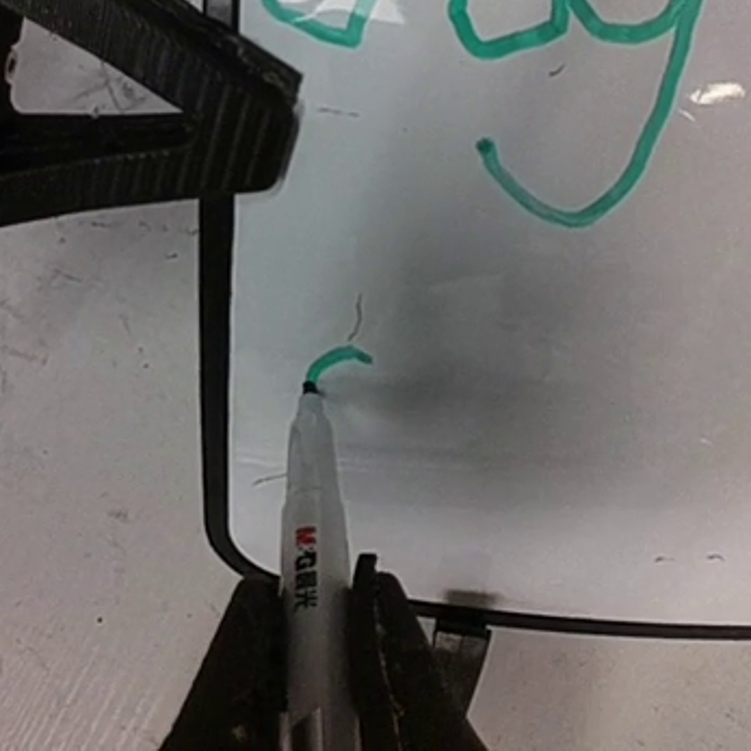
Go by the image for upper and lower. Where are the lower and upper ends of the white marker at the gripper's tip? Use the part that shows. (321, 750) and (311, 384)
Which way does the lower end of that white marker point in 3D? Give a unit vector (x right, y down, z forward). (0.09, 0.45, -0.89)
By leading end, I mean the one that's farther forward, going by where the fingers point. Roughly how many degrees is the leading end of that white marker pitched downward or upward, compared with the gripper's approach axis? 11° down.
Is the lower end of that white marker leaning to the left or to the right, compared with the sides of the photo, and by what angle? 2° right.
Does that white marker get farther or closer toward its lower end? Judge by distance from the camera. Closer.
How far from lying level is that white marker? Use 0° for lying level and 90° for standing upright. 41°.
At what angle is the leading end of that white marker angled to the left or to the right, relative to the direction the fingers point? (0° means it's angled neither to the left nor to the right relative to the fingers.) 1° left.
